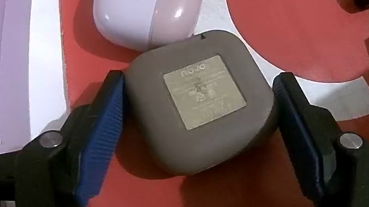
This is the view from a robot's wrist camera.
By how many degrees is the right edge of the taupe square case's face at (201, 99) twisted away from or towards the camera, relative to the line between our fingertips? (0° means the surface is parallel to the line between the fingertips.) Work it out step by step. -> Normal (right, down, forward): x=0.00, y=-0.35, z=-0.94
Line between the fingertips: x=1.00, y=0.01, z=-0.03
Result: 1 degree away
